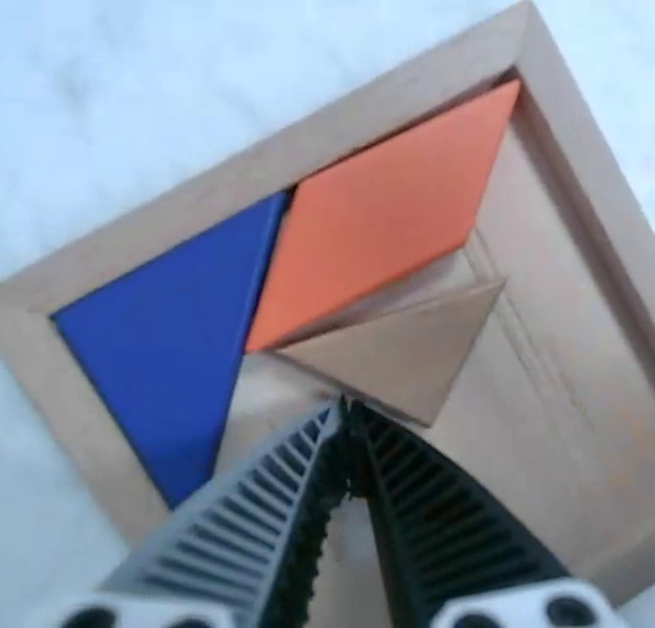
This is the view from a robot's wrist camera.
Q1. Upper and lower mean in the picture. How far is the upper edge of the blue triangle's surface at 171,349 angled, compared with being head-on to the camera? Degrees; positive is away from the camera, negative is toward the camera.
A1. -4

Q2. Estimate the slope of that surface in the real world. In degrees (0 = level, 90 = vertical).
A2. 2 deg.

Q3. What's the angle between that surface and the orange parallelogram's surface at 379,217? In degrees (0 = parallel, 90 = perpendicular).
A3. 2 deg.

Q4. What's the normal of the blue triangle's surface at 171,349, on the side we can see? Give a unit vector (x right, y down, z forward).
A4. (-0.05, 0.02, -1.00)

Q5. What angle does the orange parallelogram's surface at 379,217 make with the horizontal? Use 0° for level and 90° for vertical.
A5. 1 deg.

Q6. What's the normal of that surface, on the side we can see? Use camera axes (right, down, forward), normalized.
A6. (-0.03, 0.00, -1.00)

